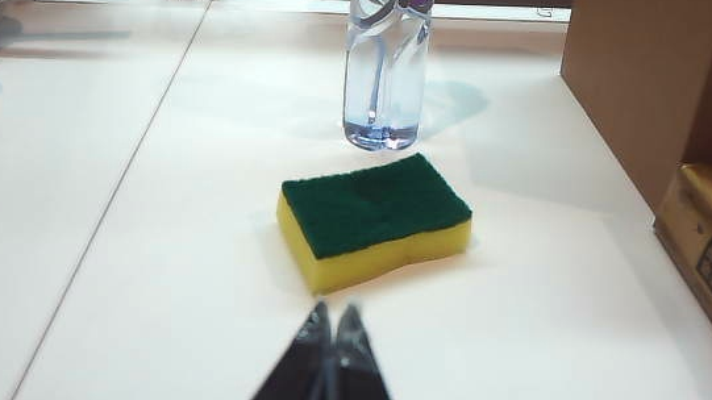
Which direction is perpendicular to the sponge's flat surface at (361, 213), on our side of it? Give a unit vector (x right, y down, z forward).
(0.09, -0.75, -0.65)
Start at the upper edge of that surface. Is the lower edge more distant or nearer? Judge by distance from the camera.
nearer
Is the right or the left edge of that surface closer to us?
left
